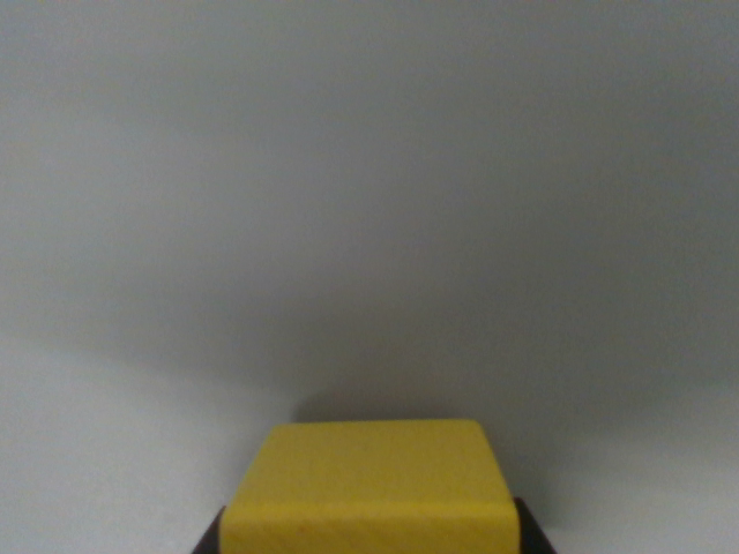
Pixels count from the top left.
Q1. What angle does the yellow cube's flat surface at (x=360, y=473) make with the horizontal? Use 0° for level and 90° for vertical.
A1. 87 degrees

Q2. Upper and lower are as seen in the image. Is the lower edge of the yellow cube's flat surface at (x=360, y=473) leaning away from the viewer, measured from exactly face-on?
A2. no

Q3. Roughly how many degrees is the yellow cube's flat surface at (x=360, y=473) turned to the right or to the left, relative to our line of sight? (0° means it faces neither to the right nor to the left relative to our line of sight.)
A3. left by 2 degrees

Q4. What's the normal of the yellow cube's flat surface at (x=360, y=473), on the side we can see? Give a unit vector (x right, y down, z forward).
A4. [-0.01, -0.99, -0.17]

